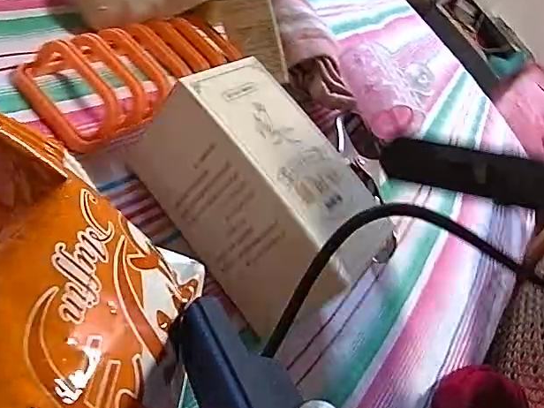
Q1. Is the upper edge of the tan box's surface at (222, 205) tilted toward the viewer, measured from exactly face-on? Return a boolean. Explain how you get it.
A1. Normal (right, down, forward): [-0.41, 0.31, -0.86]
Result: true

